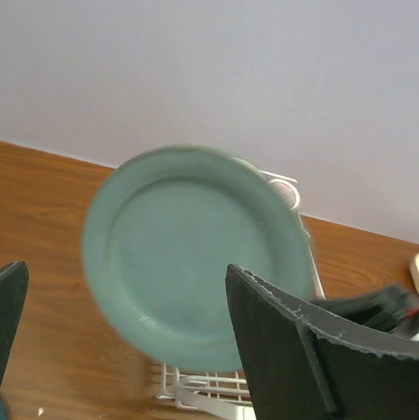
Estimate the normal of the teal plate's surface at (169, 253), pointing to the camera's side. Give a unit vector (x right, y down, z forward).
[-0.12, 0.26, -0.96]
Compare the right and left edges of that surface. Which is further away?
left
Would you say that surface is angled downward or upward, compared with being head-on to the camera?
down
